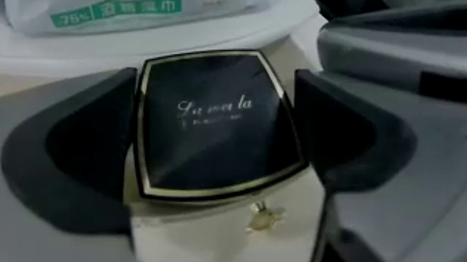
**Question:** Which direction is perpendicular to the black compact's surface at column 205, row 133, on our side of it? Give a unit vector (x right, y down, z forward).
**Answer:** x=0.12, y=-0.14, z=-0.98

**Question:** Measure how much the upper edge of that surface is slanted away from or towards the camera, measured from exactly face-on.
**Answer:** 7 degrees away

